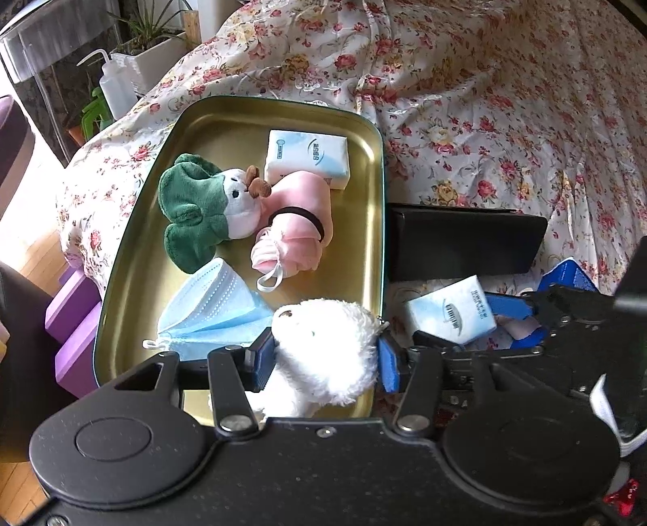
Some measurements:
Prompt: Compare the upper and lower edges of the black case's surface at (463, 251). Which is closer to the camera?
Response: Upper.

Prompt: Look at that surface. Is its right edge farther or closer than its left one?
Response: Farther.

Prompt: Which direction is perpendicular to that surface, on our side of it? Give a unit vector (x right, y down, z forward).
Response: [0.10, 0.56, -0.82]

